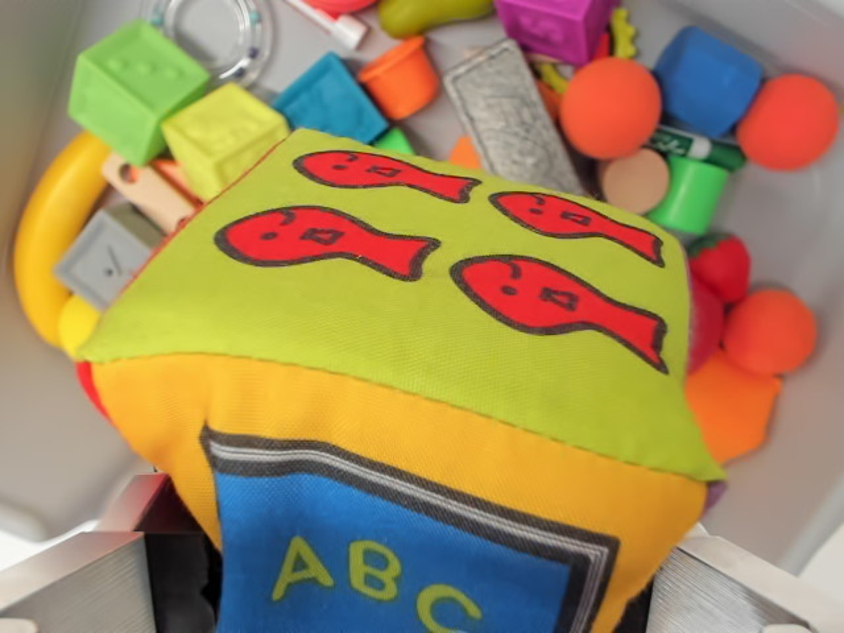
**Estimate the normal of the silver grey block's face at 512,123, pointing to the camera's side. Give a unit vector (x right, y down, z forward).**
x=-0.22, y=0.19, z=-0.96

